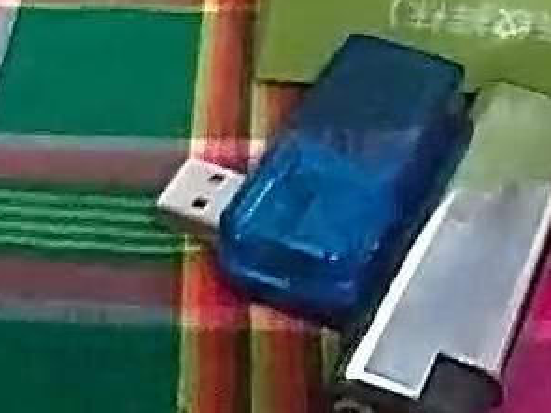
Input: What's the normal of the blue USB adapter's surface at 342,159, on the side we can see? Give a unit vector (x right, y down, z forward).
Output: [0.01, -0.70, -0.72]
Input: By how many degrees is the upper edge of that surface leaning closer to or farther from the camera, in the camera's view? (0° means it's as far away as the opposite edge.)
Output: Farther by 47°.
